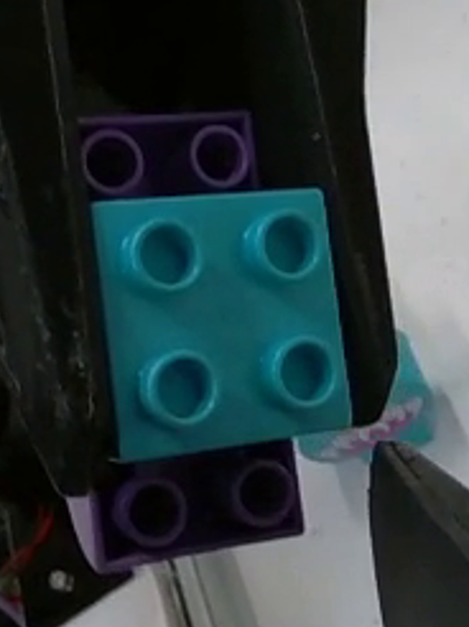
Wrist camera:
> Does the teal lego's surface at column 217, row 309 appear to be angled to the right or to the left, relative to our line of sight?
right
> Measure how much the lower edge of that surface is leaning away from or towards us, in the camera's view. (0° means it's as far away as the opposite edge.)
7° towards
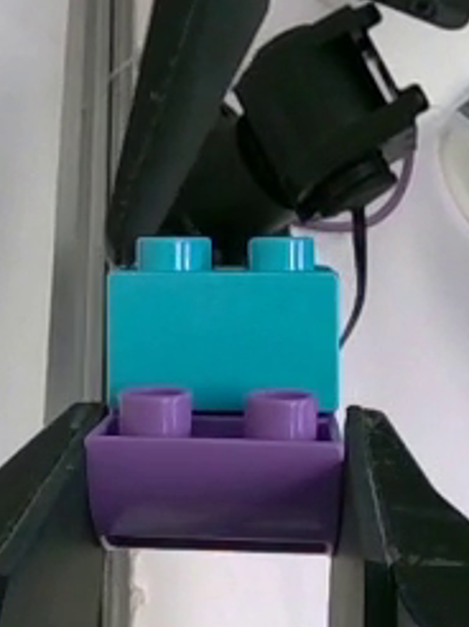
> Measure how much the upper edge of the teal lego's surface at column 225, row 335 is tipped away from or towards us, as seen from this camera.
3° towards
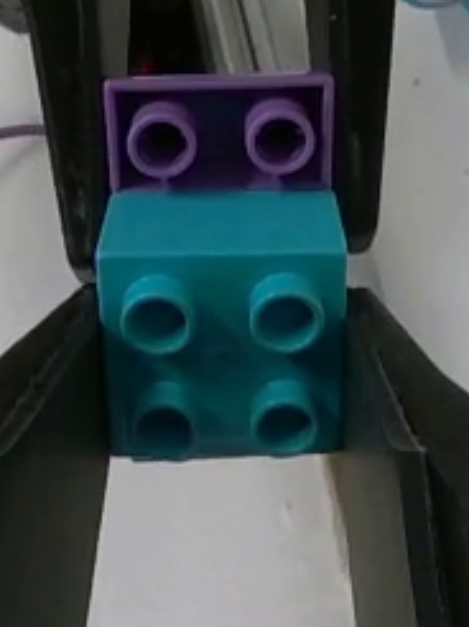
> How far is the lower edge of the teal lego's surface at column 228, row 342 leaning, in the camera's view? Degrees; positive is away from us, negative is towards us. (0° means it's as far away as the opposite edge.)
29
